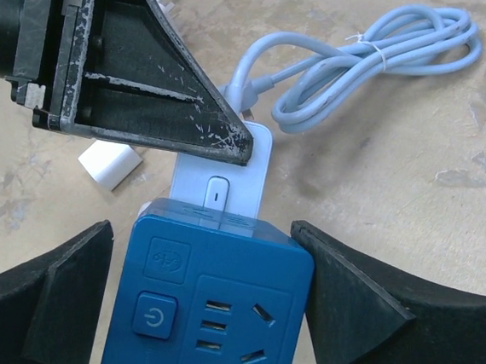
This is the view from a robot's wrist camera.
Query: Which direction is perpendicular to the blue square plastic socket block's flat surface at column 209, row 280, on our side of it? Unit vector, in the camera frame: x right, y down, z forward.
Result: [0.10, -0.01, -1.00]
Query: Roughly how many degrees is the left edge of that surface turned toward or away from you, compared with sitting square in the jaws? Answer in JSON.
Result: {"direction": "none", "degrees": 0}
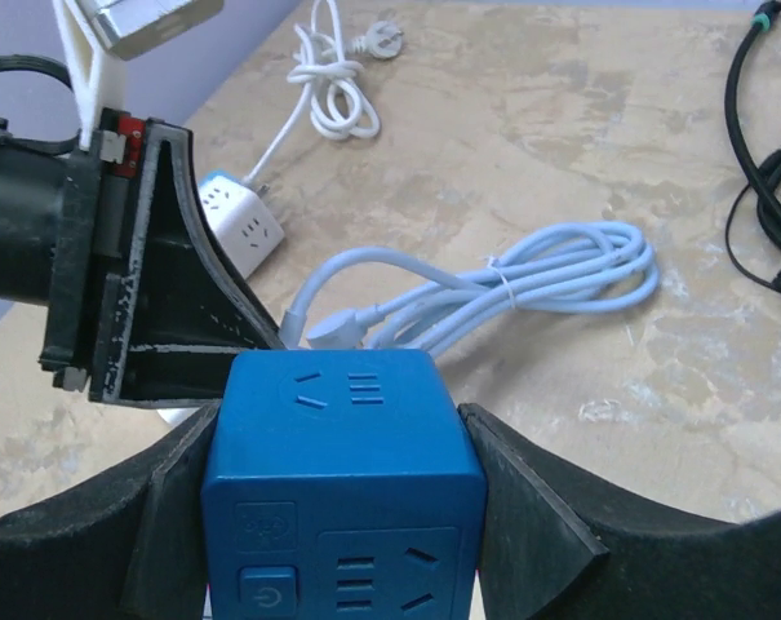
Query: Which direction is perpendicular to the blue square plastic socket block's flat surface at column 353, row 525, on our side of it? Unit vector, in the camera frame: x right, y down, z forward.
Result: [0.17, 0.19, -0.97]
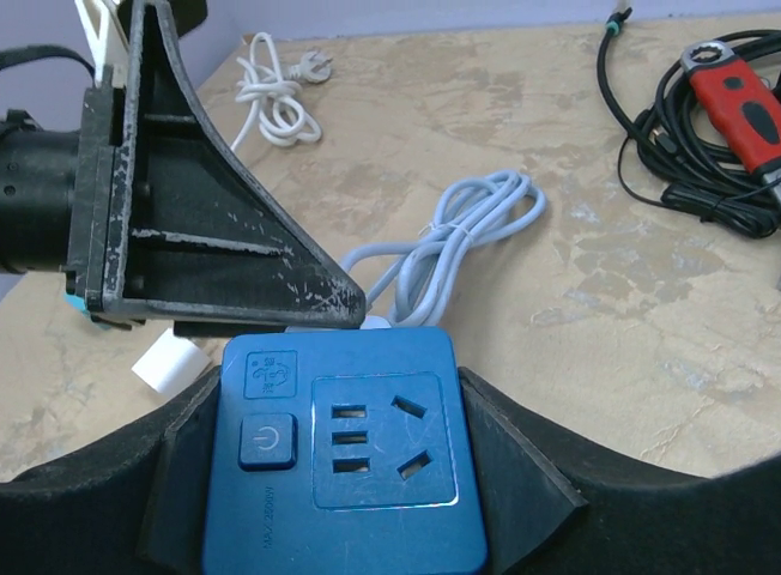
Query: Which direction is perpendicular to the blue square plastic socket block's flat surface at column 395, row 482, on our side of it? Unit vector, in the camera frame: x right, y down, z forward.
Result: [0.01, -0.54, -0.84]
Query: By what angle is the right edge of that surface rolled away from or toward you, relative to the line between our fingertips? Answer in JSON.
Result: {"direction": "toward", "degrees": 3}
